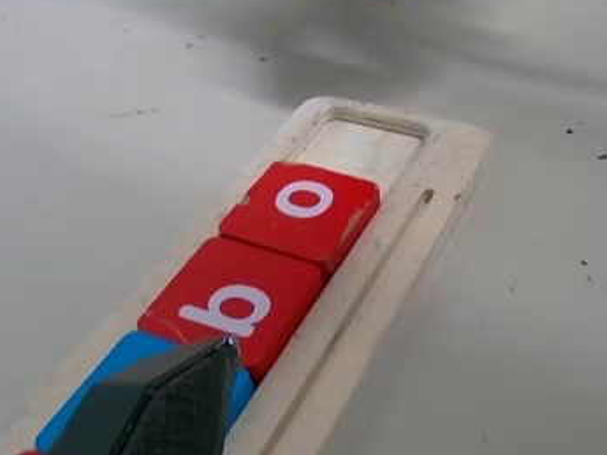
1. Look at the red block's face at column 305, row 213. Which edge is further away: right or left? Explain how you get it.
Normal (right, down, forward): (-0.12, -0.74, -0.66)
Result: left
